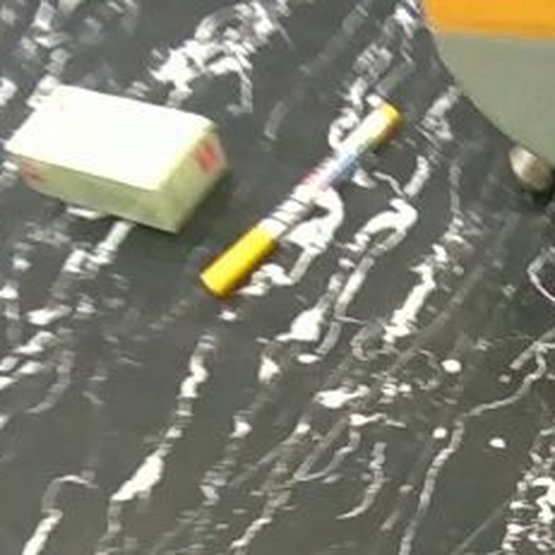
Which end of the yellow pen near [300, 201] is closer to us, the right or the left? left
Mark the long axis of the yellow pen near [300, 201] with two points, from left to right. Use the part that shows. [210, 290] and [395, 108]
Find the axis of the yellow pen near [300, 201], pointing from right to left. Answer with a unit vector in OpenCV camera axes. (-0.68, 0.65, -0.34)
